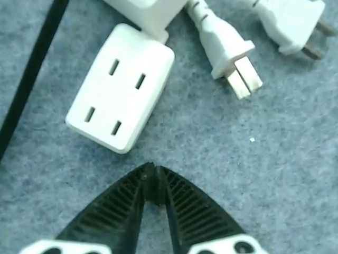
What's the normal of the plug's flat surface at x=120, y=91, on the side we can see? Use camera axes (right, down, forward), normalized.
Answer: x=0.00, y=0.01, z=-1.00
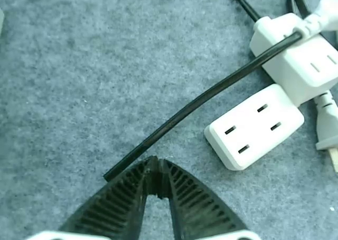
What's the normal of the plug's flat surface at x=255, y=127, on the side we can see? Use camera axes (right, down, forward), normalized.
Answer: x=0.06, y=-0.21, z=-0.98
